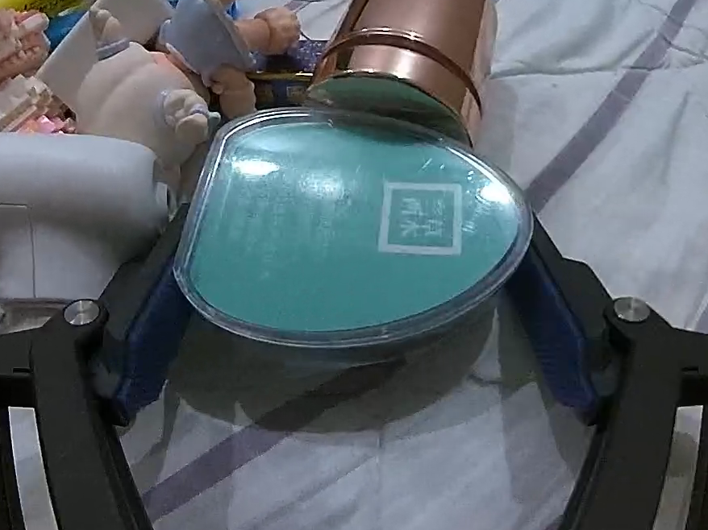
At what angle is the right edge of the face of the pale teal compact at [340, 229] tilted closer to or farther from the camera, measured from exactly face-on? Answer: closer by 3°
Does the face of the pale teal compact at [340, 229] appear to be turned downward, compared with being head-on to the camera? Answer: no
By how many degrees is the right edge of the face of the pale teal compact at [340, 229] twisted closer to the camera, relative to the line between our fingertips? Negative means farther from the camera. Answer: 1
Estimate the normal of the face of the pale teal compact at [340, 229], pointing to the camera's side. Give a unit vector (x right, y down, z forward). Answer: (-0.02, -0.35, -0.94)
